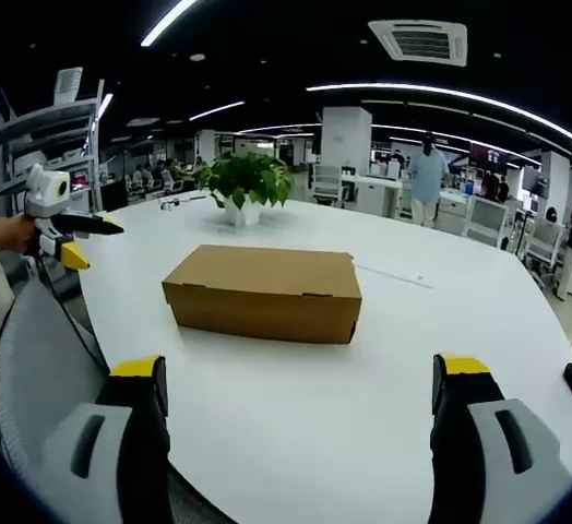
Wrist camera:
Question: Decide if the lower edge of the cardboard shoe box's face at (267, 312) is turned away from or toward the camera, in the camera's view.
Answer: Away from the camera.

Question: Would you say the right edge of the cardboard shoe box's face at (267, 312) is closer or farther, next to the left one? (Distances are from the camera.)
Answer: Closer.

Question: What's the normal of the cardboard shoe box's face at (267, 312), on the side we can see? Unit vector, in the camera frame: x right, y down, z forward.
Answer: (-0.12, 0.46, -0.88)

